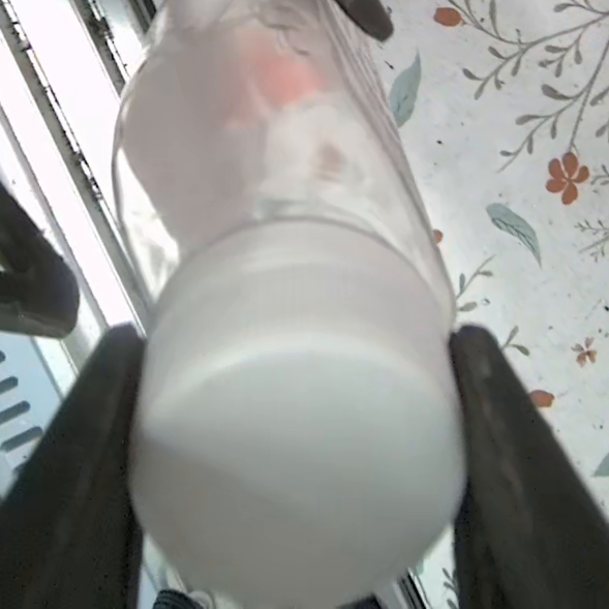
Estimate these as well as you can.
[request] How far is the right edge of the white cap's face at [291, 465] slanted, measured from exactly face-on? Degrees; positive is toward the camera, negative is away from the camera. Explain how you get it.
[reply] Normal (right, down, forward): (0.02, 0.56, -0.83)
Result: -1
